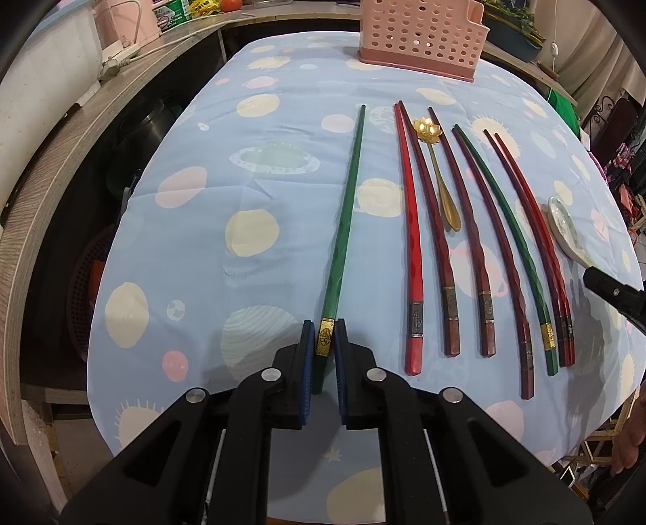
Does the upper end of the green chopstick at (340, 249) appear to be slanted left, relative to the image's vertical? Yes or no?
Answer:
No
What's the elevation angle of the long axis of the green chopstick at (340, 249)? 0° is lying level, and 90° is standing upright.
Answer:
0 degrees
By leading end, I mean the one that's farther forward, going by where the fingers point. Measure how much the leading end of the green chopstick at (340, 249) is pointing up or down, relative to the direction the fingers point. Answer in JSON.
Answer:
{"direction": "up", "degrees": 51}
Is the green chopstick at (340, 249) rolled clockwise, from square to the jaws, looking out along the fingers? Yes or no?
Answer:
Yes
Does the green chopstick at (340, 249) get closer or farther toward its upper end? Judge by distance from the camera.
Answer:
Farther
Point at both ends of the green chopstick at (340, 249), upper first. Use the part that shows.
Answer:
(363, 105) and (313, 393)
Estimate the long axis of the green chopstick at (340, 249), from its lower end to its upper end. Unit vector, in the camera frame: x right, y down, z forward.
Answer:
x=0.18, y=-0.90, z=0.39
